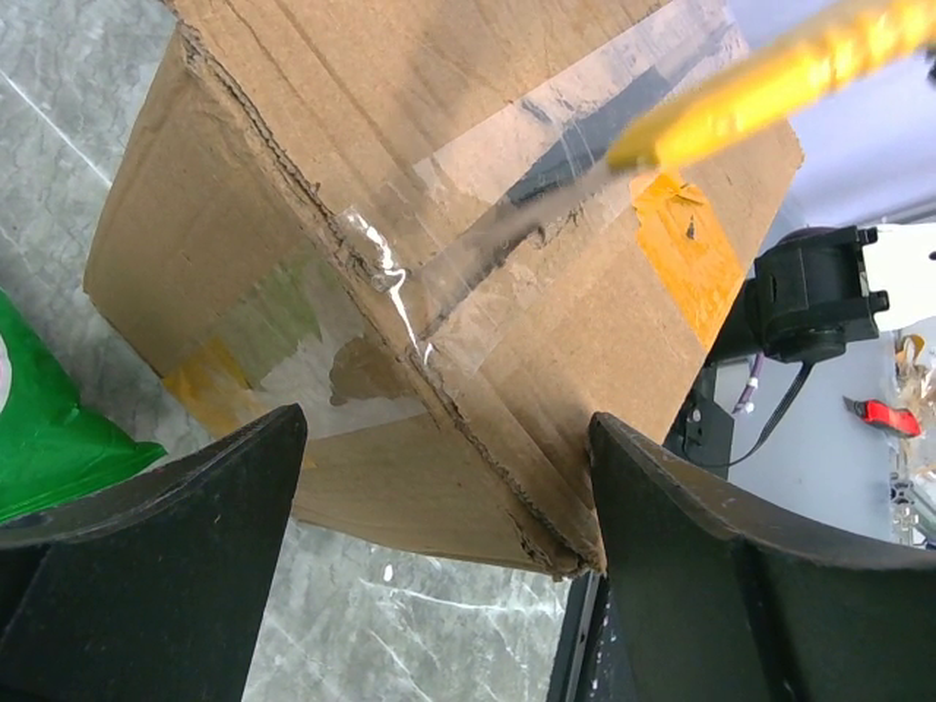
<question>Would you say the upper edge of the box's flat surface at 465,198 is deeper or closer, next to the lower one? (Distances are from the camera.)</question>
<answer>Deeper.</answer>
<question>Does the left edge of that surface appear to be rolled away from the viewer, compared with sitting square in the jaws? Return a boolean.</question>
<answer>False</answer>
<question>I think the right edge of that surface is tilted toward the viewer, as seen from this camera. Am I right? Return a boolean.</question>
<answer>False</answer>
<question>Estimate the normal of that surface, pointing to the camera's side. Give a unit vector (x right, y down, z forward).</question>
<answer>x=0.61, y=-0.15, z=-0.78</answer>
